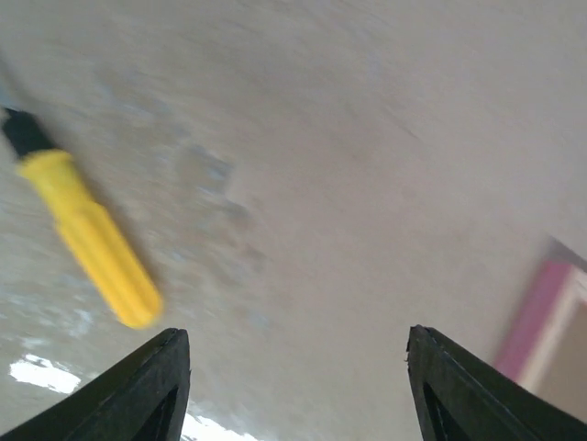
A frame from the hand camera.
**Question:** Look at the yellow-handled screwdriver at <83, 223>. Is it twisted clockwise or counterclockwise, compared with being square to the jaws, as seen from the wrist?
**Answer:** CCW

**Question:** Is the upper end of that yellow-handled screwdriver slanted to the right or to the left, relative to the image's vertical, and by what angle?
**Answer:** left by 34 degrees

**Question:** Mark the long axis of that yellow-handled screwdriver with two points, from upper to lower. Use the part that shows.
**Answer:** <3, 102> and <150, 324>

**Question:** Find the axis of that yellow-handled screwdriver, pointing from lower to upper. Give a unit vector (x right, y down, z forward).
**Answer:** x=-0.46, y=-0.87, z=-0.20

